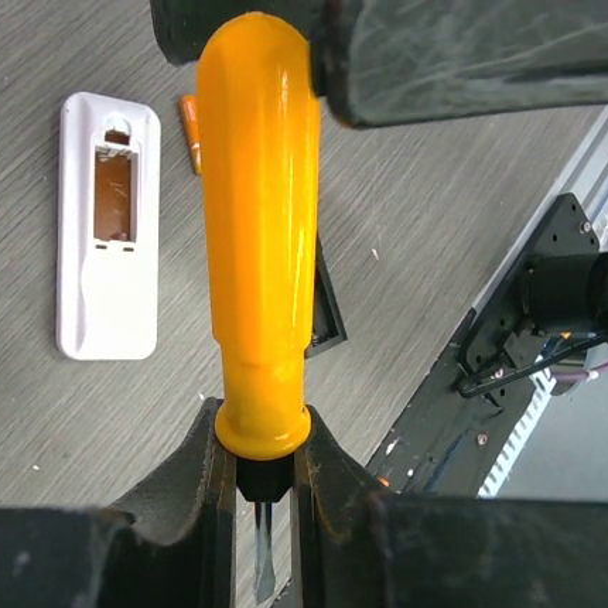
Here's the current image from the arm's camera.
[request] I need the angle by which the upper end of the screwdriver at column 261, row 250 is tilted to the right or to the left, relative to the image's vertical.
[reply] 0°.
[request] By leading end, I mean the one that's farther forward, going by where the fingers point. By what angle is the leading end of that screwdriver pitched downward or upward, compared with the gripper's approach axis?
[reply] Up by 71°.
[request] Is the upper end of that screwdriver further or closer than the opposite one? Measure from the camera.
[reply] Closer.
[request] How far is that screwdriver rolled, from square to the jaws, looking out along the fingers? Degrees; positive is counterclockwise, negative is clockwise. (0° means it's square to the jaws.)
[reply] 0
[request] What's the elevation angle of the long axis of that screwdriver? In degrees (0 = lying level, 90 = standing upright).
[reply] 25°.
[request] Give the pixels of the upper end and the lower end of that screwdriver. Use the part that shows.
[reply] column 260, row 13 and column 261, row 461
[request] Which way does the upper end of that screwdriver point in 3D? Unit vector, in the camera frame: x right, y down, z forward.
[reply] (0.04, -0.89, -0.45)
